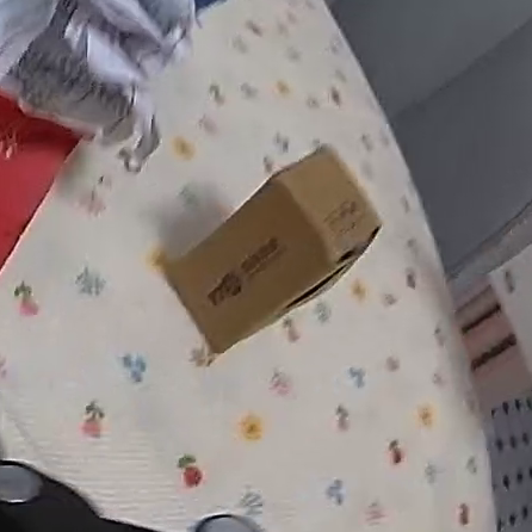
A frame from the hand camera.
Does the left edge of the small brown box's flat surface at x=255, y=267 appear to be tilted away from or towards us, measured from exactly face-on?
Away
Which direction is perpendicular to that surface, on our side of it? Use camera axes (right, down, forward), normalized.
x=-0.48, y=0.33, z=-0.81
